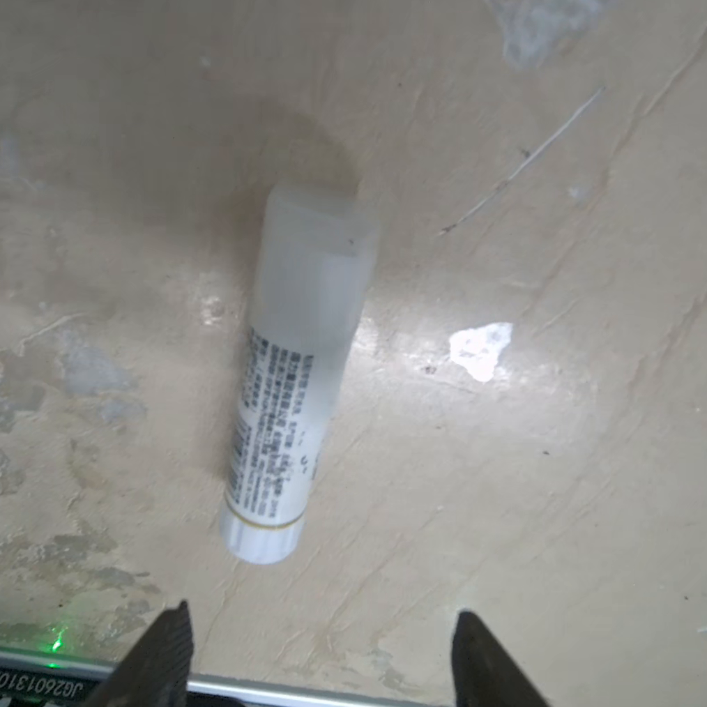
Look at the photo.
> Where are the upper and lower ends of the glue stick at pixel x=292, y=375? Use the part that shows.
x=330, y=189 and x=254, y=564
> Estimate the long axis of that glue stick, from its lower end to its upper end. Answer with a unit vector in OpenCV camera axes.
(0.24, -0.87, -0.44)
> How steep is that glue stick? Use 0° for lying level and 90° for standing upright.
2°
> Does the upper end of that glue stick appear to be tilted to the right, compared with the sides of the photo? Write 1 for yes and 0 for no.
1
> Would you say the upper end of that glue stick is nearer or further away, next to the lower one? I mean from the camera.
nearer
